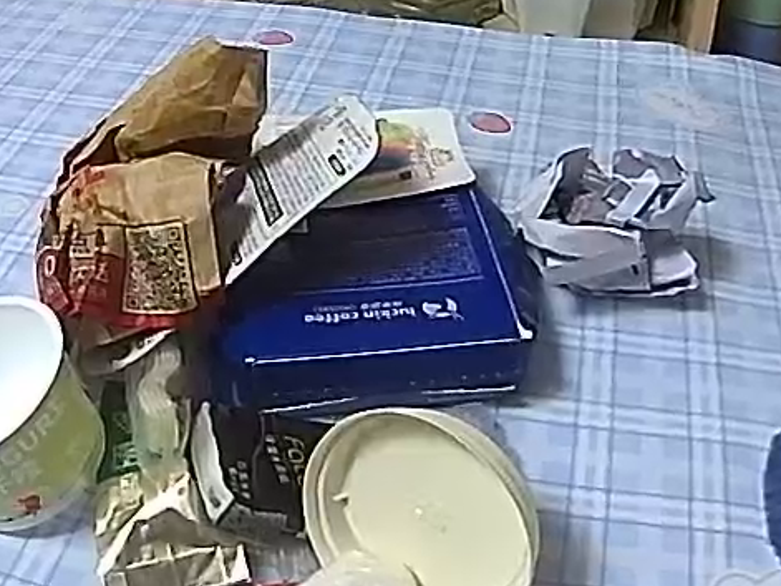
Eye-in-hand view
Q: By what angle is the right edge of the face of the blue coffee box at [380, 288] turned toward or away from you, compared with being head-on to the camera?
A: 0°
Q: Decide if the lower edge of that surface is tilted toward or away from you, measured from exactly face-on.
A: Toward
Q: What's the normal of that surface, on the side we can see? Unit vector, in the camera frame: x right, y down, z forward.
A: (0.00, -0.79, -0.62)
